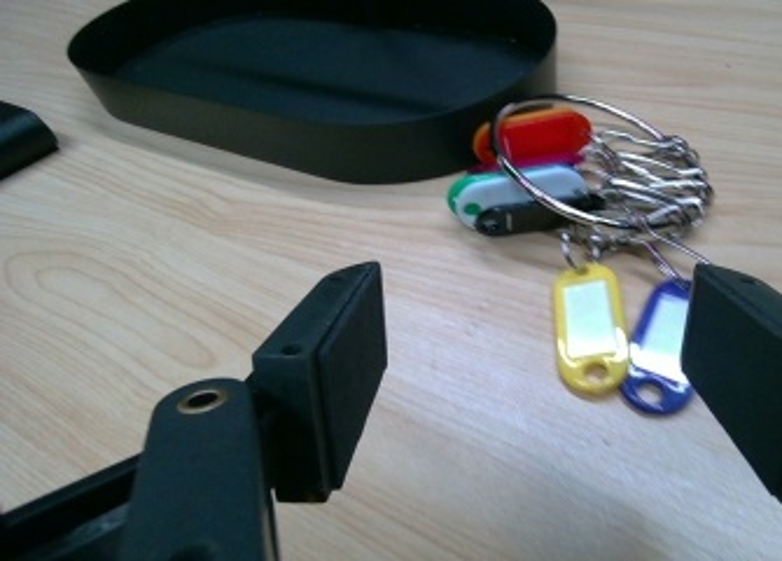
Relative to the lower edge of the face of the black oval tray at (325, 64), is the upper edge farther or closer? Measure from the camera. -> farther
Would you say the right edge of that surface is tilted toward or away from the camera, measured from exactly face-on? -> toward
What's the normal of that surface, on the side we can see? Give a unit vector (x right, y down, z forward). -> [-0.25, -0.64, -0.73]
